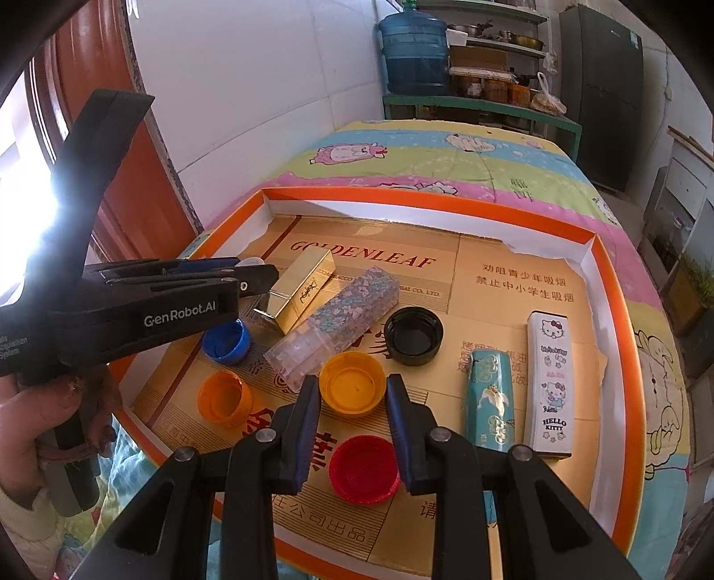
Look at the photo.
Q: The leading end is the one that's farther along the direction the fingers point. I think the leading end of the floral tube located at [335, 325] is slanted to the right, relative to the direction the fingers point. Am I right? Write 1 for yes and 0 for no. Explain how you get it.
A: Ends: right [395, 278]; left [276, 373]
Axis, left to right (right, down, forward): x=0.74, y=-0.57, z=0.37
Fingers: x=-0.01, y=-0.18, z=0.98
Result: 1
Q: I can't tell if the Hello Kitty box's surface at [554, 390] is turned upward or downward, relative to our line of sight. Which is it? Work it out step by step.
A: Normal (right, down, forward): x=-0.17, y=-0.65, z=-0.74
Result: Up
